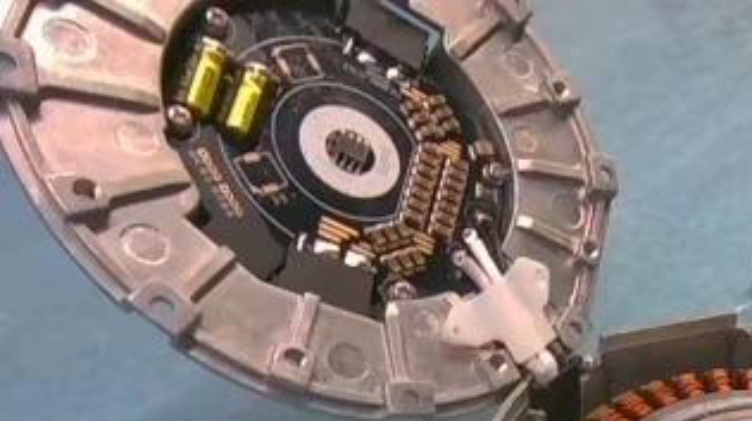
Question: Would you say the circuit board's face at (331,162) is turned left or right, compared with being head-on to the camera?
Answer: Right.

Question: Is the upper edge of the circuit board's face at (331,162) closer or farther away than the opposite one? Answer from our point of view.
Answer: Farther away.

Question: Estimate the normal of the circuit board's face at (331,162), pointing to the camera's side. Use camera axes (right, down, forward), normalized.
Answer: x=0.30, y=-0.47, z=-0.83

